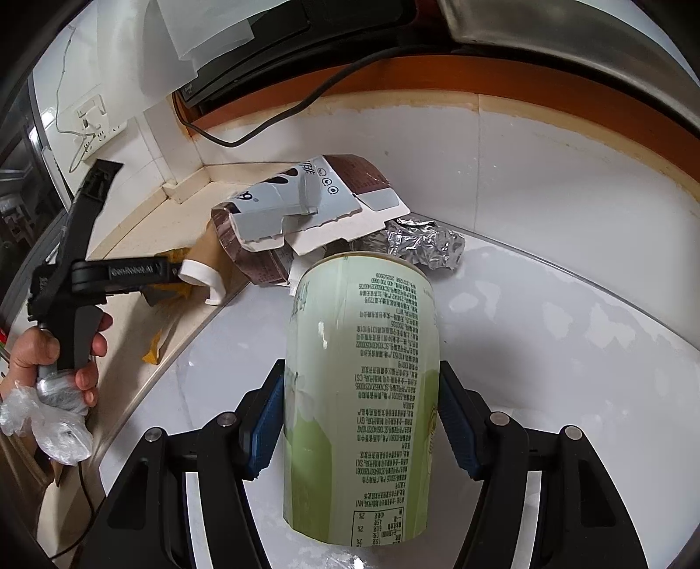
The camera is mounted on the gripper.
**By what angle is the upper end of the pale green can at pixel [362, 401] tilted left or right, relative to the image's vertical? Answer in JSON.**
{"direction": "right", "degrees": 1}

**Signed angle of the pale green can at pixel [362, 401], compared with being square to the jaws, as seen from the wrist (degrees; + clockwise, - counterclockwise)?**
2

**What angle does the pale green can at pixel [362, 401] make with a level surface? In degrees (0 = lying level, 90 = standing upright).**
16 degrees

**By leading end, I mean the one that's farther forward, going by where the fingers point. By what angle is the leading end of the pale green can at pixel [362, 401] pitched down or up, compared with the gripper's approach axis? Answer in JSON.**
{"direction": "up", "degrees": 53}

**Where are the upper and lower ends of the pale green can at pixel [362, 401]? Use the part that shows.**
[365, 252] and [358, 546]

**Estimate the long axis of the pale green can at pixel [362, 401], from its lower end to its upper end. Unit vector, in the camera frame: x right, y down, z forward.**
[0.04, -0.90, 0.43]

